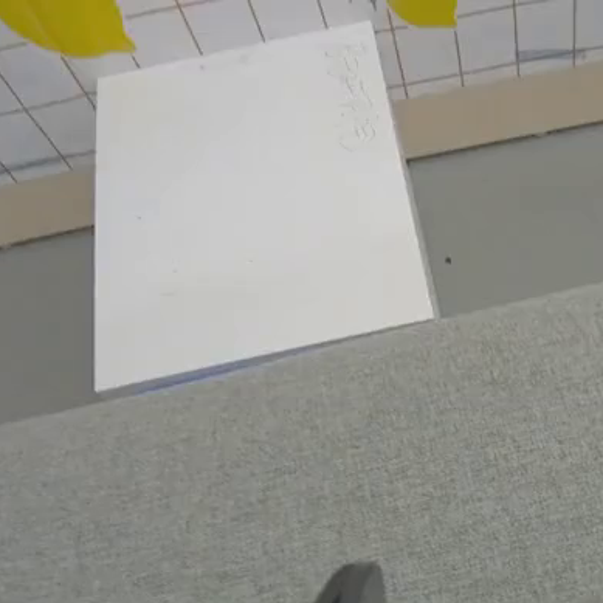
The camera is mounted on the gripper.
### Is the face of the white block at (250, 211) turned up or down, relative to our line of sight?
Up.

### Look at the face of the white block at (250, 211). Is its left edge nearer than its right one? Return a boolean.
False

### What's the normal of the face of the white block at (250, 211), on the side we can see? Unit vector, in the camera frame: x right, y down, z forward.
(-0.31, -0.60, -0.74)

